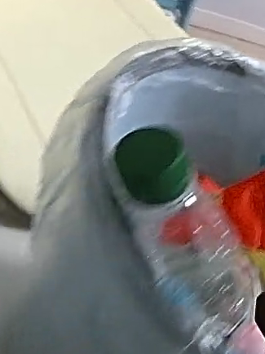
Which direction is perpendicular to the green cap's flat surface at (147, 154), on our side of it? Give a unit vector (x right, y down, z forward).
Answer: x=-0.19, y=-0.59, z=-0.79
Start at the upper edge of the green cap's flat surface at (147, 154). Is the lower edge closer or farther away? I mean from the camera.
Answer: closer
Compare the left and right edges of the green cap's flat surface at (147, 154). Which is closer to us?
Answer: right
